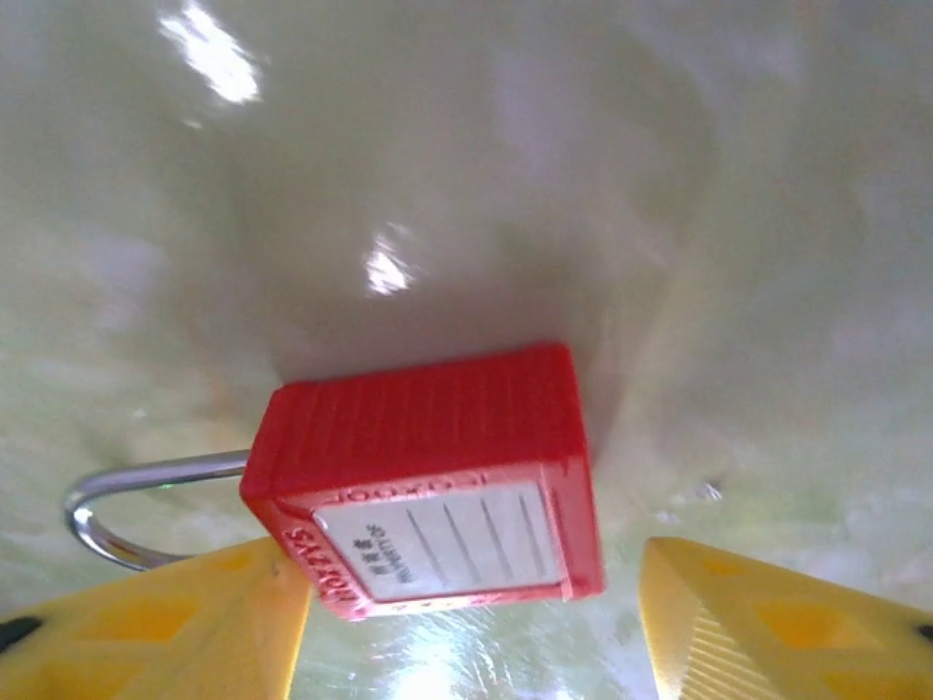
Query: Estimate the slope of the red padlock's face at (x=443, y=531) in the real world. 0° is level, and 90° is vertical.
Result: 1 deg
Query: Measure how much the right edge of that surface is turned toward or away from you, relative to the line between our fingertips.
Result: away from me by 1 deg
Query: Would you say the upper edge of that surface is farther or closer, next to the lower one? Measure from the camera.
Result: closer
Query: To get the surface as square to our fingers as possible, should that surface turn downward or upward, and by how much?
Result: turn it upward by 11 deg
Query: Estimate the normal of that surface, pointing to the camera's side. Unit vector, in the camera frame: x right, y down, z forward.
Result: x=0.01, y=0.65, z=-0.76
